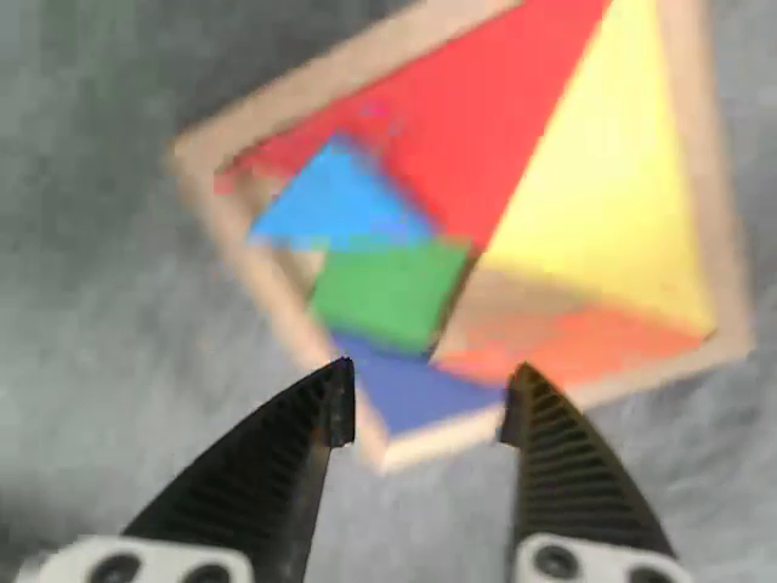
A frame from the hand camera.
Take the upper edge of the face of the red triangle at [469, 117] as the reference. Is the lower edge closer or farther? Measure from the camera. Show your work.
Normal (right, down, forward): x=-0.09, y=0.47, z=-0.88
Result: Farther

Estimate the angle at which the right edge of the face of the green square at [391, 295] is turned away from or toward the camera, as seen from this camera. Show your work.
Normal (right, down, forward): x=-0.08, y=0.47, z=-0.88
Result: 5° toward

